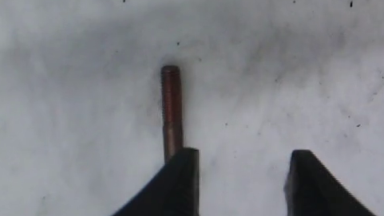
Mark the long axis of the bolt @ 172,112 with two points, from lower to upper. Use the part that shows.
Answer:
173,161 and 170,65
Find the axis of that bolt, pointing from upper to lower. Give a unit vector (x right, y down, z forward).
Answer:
x=0.02, y=0.96, z=0.29
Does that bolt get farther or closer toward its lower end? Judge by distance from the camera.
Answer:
Farther.
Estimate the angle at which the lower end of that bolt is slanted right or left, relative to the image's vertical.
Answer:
Right by 2 degrees.
